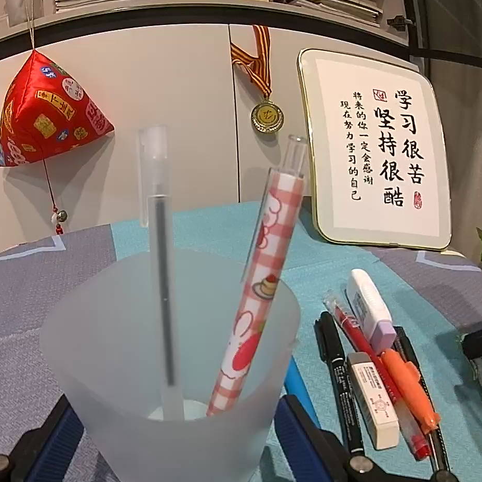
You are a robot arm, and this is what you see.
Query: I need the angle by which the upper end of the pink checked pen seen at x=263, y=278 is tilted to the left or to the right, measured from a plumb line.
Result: Right by 12°.
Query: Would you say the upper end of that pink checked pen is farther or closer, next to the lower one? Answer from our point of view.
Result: Closer.
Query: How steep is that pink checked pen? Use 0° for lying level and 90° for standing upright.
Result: 69°.
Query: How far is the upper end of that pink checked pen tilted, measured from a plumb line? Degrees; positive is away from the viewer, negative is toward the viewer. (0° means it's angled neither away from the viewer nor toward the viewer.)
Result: 18
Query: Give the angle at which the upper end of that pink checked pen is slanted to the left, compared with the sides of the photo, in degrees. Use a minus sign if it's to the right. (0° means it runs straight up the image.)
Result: -16
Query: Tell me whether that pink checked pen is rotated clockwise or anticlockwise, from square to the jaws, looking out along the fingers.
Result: Clockwise.
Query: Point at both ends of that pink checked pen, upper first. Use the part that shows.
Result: x=298, y=137 and x=218, y=418
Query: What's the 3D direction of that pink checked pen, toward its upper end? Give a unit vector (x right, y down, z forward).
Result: [0.24, -0.96, -0.15]
